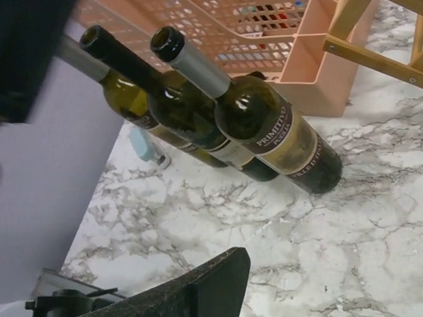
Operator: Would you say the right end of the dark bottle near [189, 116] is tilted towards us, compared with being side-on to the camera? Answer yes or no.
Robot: no
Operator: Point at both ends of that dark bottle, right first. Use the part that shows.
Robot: [267, 185] and [88, 28]
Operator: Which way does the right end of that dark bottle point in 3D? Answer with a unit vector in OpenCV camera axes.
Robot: x=0.65, y=0.55, z=0.52
